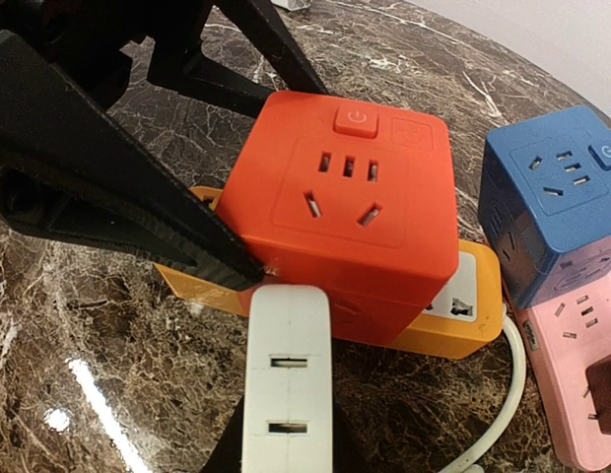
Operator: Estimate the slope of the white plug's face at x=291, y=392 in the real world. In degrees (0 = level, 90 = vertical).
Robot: 1 deg
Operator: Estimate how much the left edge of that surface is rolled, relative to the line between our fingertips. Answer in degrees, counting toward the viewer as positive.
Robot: 0
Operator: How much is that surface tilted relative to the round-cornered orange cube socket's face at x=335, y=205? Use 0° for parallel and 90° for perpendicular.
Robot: 2 deg
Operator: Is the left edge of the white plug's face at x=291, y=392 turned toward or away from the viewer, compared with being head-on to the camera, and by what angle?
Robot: 1 deg toward the viewer
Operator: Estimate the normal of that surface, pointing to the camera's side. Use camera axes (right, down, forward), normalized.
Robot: [0.05, -0.54, -0.84]
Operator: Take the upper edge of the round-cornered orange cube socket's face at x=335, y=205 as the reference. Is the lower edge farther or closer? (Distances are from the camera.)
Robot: closer
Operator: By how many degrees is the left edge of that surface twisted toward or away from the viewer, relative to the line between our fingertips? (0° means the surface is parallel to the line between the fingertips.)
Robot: 1 deg away from the viewer
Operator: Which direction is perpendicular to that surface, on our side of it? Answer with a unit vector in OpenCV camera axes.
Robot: [0.02, -0.52, -0.85]
